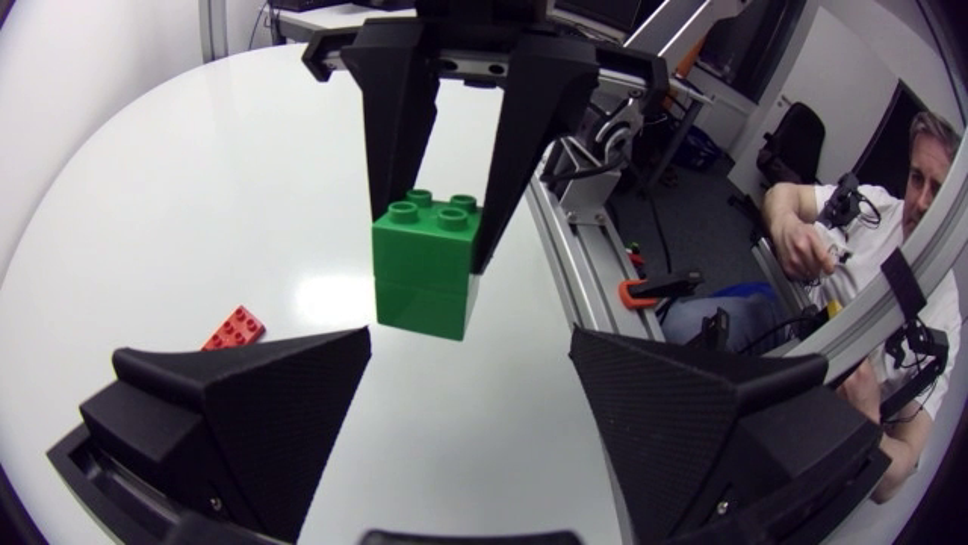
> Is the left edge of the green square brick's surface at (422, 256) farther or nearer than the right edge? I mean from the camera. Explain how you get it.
Normal (right, down, forward): x=-0.16, y=0.47, z=-0.87
Result: Farther
